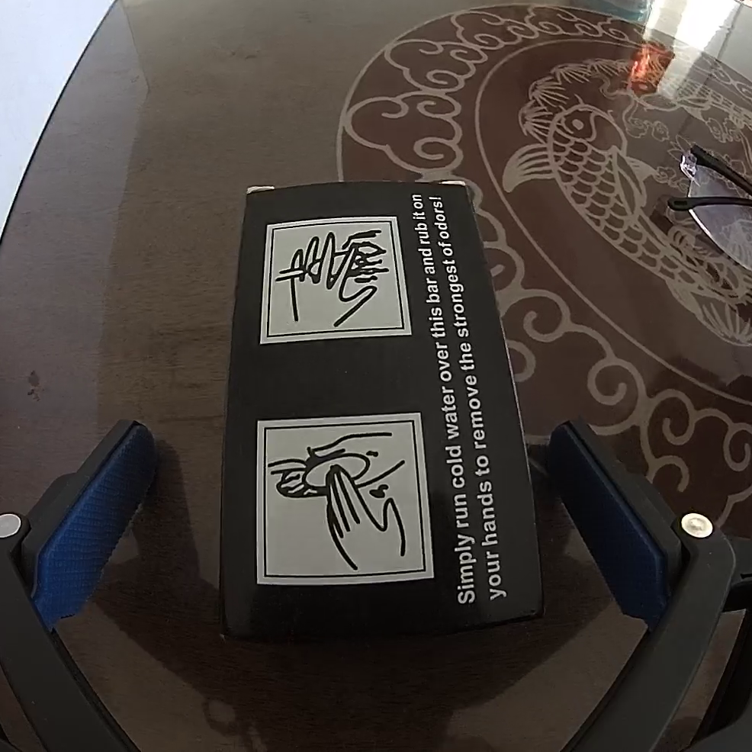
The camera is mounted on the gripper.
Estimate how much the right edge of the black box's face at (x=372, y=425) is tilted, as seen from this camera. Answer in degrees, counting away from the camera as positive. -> 1
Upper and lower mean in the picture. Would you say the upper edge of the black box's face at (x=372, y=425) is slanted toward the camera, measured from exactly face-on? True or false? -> False.
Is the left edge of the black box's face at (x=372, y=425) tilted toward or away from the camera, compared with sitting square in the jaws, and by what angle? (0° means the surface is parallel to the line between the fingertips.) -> 2° away.
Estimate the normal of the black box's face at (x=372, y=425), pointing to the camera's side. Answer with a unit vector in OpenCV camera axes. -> x=0.03, y=-0.38, z=-0.93
